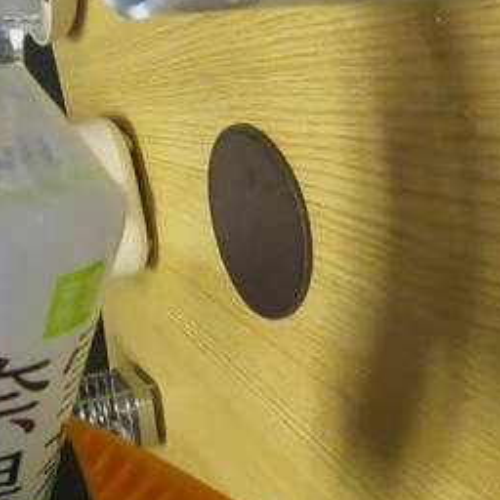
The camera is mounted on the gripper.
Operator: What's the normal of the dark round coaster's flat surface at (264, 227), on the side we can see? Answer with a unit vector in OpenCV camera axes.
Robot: x=-0.86, y=0.23, z=-0.46
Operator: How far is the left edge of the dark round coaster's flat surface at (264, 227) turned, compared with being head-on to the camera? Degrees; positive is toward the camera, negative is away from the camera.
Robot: -60
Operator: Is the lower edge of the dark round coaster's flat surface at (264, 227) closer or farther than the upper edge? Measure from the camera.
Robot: Farther.
